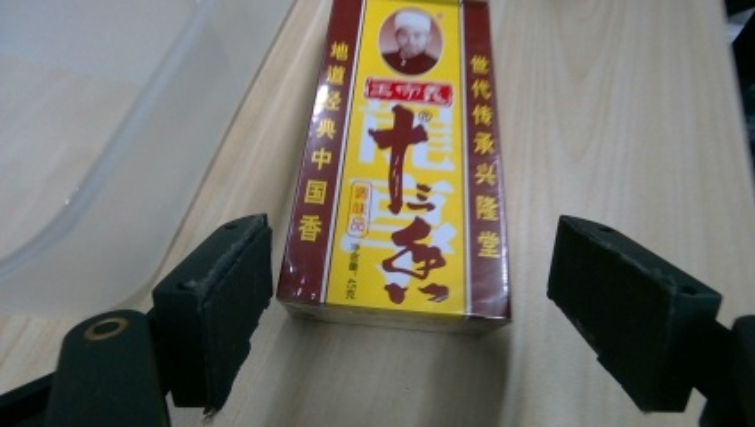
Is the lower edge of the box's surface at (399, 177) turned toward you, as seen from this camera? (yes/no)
yes
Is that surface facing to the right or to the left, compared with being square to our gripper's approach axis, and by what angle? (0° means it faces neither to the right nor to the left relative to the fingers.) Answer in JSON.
{"direction": "right", "degrees": 3}
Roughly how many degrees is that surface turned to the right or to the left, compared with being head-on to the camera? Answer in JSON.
{"direction": "right", "degrees": 6}
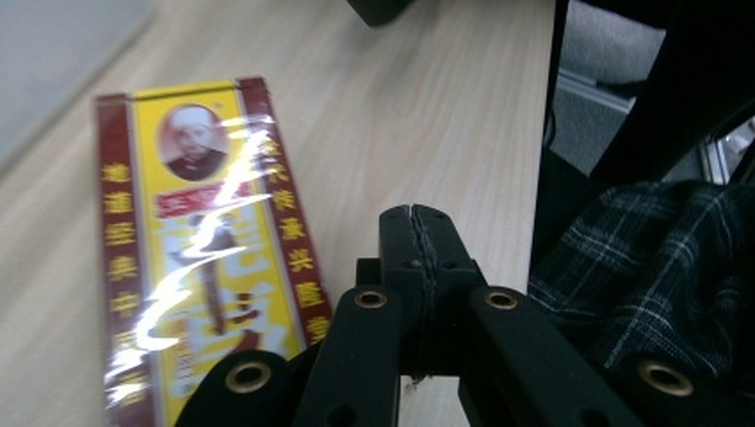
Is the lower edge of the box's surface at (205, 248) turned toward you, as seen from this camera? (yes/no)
yes
